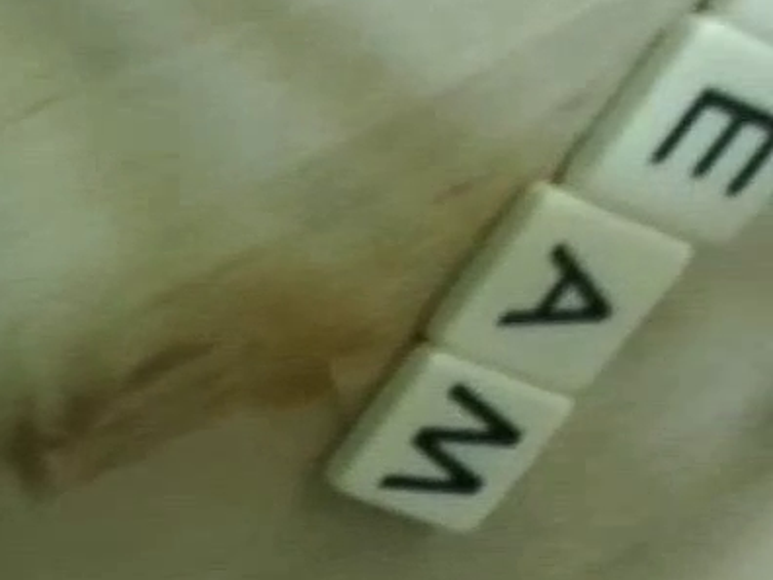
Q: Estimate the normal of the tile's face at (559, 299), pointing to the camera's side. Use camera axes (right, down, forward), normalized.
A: [0.45, 0.38, -0.81]
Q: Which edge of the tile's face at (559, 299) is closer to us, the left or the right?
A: Left
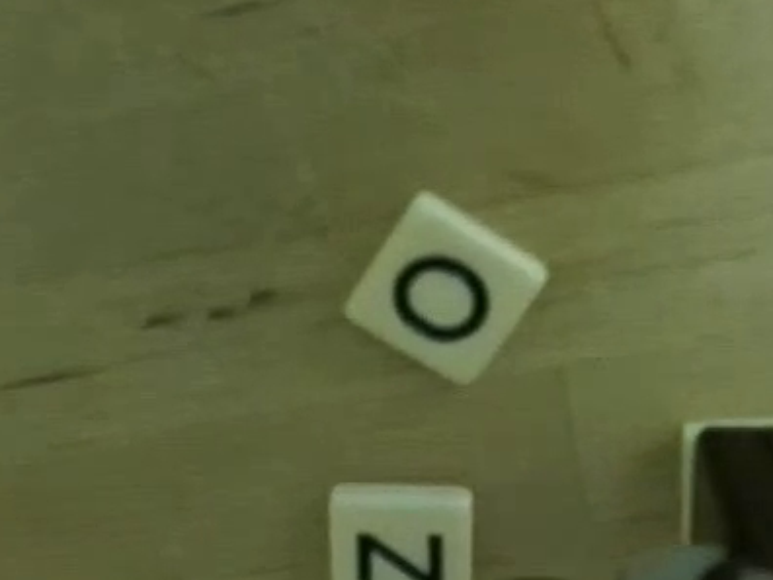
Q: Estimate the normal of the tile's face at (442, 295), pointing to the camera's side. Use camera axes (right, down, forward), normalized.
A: [-0.10, 0.35, -0.93]
